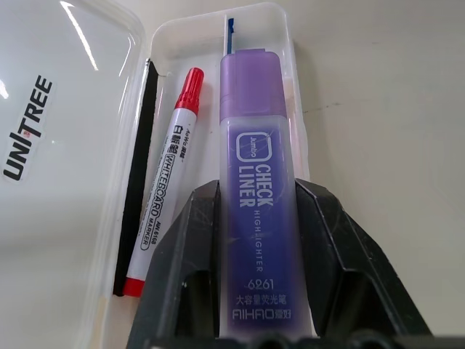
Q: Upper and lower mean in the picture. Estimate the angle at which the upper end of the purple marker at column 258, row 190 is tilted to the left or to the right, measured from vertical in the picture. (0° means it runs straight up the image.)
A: To the left by 5°
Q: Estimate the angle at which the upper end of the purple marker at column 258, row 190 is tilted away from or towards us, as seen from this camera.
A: Away from us by 25°
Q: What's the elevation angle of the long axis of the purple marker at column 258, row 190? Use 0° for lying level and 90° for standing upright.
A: 1°
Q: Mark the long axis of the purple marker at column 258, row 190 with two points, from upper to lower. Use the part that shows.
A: column 246, row 49 and column 270, row 339
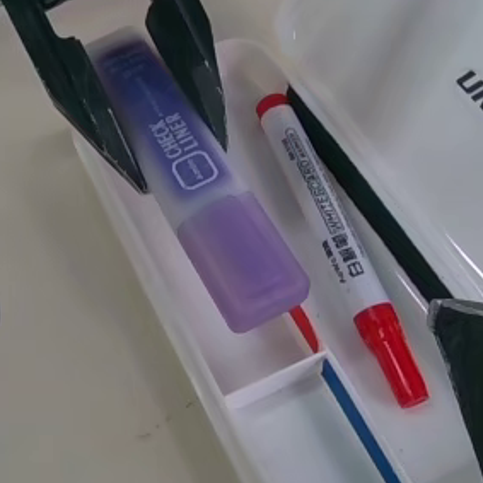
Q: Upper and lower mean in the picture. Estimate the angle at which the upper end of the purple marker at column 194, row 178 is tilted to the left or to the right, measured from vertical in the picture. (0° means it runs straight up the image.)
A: To the left by 31°
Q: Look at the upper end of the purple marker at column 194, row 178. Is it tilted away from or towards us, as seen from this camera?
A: Away from us
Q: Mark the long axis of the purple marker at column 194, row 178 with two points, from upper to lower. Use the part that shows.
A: column 107, row 35 and column 278, row 317
